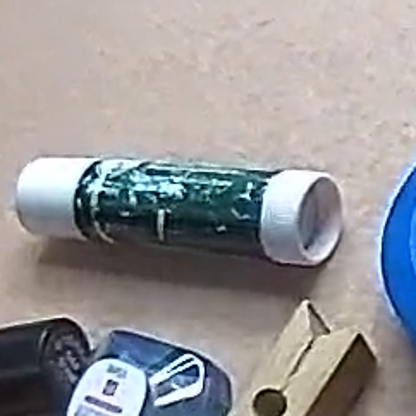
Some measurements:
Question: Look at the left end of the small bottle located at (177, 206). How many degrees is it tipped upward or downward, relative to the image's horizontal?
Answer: 5° upward

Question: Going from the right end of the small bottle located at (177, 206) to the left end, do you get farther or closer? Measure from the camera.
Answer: farther

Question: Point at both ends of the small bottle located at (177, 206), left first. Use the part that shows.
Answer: (13, 194) and (343, 222)

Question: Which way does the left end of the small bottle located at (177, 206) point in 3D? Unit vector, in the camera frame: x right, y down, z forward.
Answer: x=-0.79, y=-0.08, z=0.61

